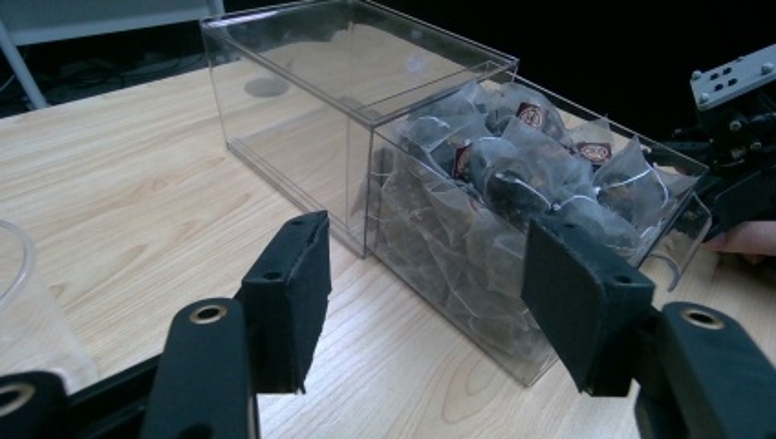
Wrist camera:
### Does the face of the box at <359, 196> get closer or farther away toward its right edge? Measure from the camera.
Closer.

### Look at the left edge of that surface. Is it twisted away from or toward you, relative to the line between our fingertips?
Away.

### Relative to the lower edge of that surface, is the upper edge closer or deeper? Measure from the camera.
Closer.

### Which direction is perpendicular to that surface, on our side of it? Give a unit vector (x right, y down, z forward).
(-0.66, 0.48, -0.57)

